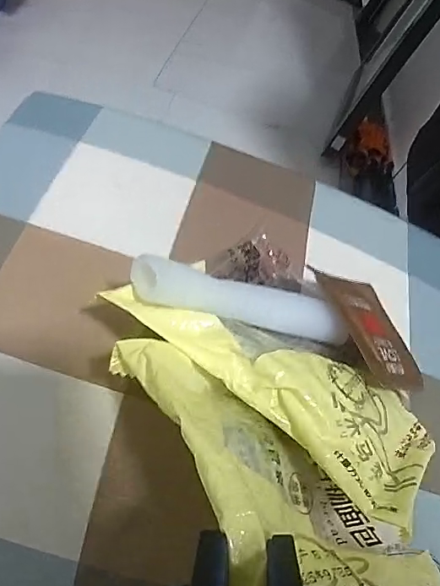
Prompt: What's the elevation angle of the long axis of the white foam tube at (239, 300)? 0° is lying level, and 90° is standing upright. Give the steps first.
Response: Ends: right (348, 331); left (129, 273)
Axis, left to right (right, down, forward): x=0.92, y=0.24, z=0.31
Up: x=0.33, y=-0.57, z=-0.76
Result: 4°.

